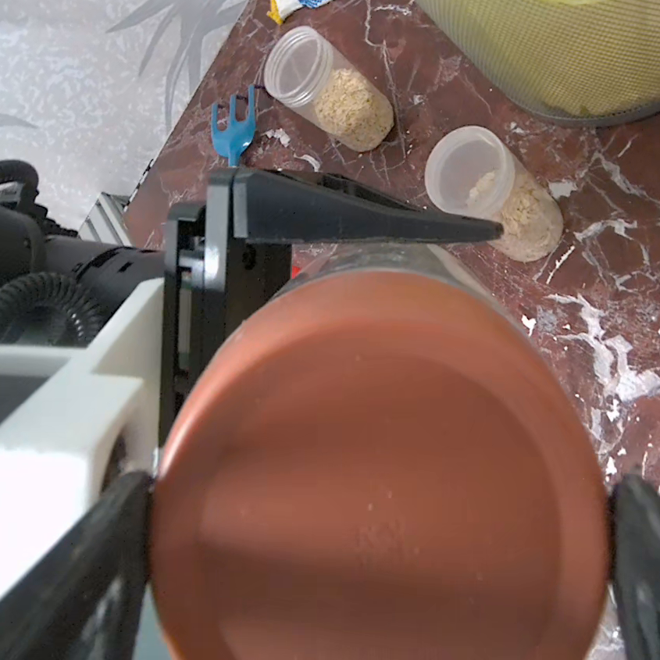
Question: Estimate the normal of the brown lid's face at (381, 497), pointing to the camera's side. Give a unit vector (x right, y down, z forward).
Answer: x=-0.11, y=0.29, z=-0.95

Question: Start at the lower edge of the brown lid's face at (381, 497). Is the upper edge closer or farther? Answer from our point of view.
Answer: Closer.

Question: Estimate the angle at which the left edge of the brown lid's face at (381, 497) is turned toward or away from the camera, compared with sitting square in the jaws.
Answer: 1 degree away from the camera.

